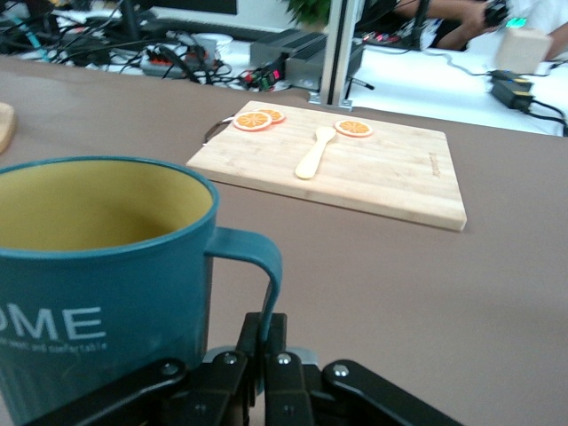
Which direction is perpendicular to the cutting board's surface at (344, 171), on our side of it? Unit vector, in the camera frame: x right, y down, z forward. (0.06, -0.78, -0.62)
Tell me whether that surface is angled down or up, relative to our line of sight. up
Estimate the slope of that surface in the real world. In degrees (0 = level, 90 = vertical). 1 degree
